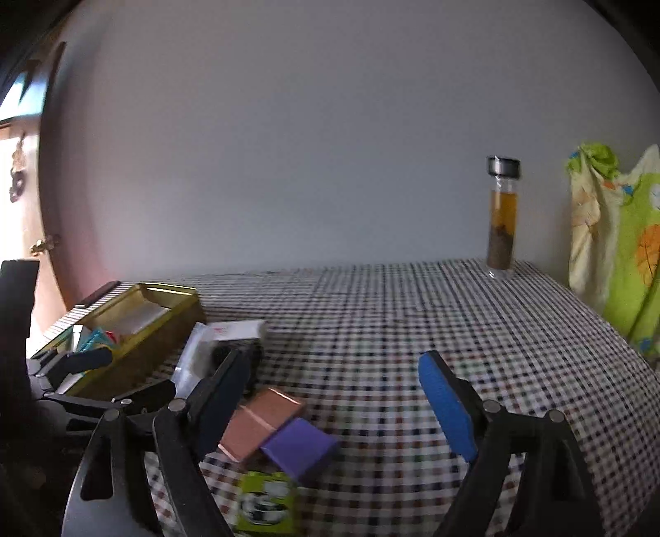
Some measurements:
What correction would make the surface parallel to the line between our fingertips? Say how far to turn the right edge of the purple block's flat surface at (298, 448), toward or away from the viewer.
turn it 6 deg away from the viewer

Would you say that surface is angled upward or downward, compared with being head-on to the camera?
up

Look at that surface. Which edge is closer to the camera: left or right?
right

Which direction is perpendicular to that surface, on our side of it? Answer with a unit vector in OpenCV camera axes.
x=-0.10, y=-0.93, z=-0.35

